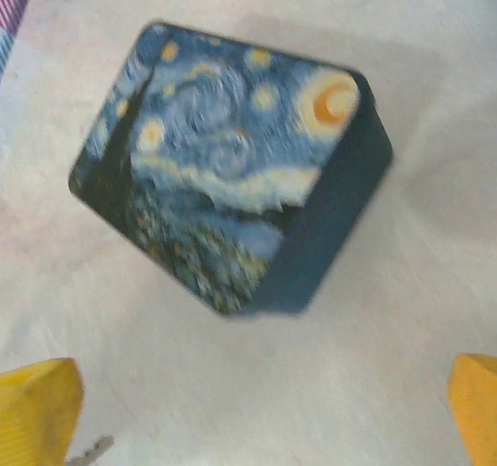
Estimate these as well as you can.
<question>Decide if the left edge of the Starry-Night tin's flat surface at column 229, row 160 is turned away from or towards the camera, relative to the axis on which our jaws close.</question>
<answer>away</answer>
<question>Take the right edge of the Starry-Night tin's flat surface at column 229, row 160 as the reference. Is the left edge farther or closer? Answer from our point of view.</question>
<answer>farther</answer>
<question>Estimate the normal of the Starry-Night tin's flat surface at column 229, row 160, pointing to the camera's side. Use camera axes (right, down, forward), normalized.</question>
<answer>x=-0.51, y=-0.21, z=-0.84</answer>
